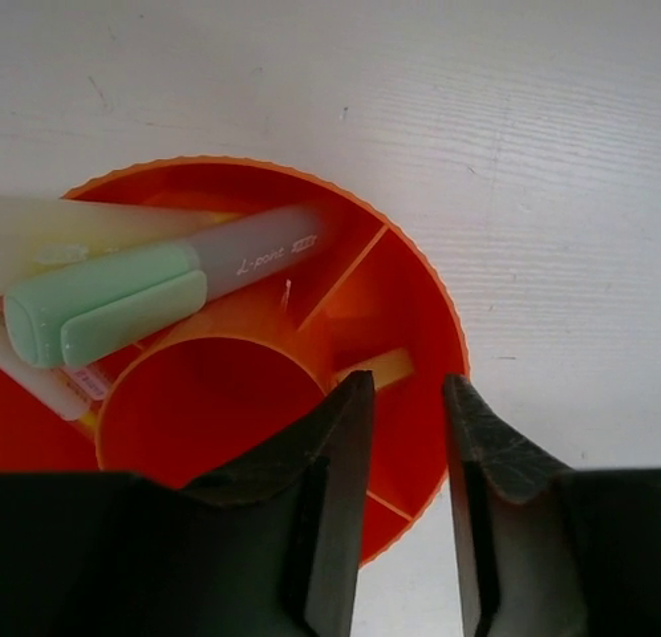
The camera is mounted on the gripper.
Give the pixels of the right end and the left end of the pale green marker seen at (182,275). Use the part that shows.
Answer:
(321,218) and (11,344)
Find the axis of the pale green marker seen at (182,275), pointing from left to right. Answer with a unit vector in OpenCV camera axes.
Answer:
[0.66, -0.42, 0.63]
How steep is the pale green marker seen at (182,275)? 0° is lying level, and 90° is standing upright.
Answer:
44 deg
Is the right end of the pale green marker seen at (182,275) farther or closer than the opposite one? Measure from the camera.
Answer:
farther
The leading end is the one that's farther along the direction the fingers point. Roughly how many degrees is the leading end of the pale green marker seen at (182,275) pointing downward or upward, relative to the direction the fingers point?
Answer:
21 deg down
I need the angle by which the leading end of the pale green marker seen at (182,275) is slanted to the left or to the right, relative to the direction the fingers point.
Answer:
34 deg right
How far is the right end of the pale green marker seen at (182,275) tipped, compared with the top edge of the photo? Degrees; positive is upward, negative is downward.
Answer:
22
